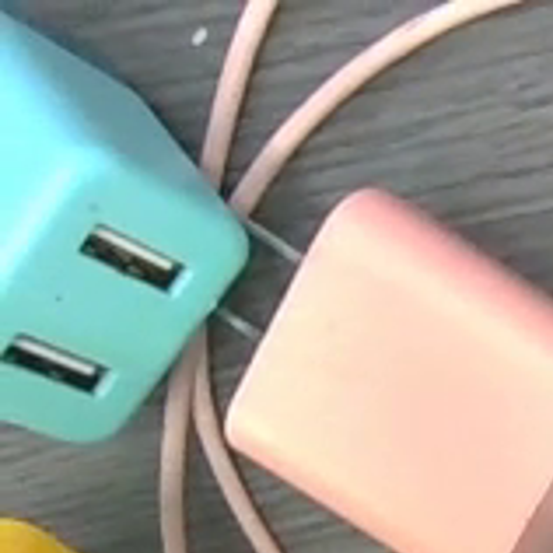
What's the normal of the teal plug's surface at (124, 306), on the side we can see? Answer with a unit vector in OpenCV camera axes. x=0.42, y=0.50, z=-0.76
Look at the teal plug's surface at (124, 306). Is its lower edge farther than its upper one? Yes.
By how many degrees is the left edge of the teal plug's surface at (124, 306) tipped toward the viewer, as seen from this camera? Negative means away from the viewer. 26
